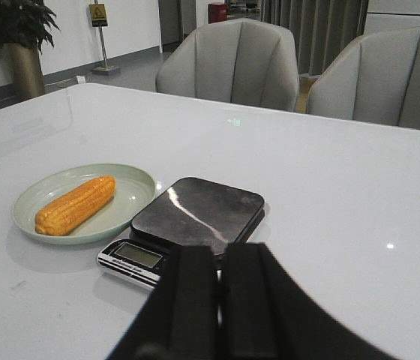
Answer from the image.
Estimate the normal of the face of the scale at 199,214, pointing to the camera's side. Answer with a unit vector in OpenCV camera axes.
x=-0.02, y=-0.86, z=-0.51
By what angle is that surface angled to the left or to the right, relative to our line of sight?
To the left by 3 degrees.
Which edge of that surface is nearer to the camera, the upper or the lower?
The lower edge.
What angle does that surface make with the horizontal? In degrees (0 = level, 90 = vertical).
1 degree.
